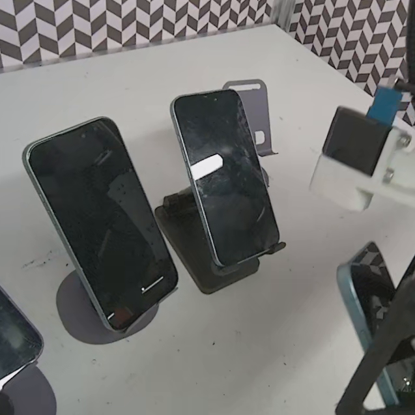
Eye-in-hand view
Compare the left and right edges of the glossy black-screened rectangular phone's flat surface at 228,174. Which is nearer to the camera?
left

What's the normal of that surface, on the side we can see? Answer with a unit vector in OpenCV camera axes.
(0.43, -0.05, -0.90)

